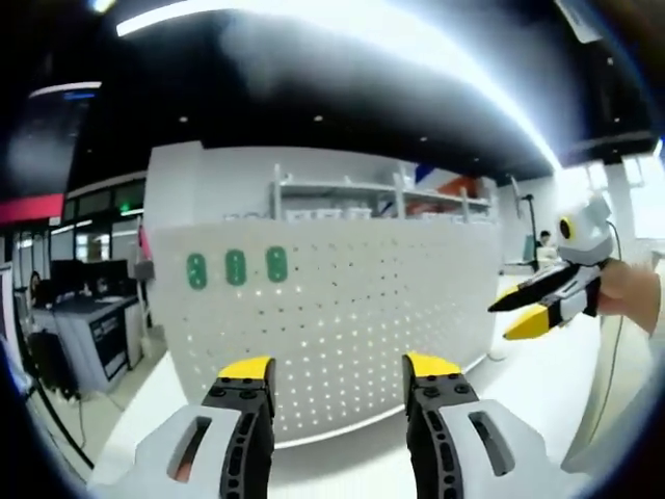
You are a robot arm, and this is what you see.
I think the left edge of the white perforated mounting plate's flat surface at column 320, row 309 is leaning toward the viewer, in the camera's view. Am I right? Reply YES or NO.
YES
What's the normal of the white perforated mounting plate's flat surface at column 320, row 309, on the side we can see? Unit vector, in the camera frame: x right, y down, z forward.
x=0.36, y=-0.02, z=-0.93
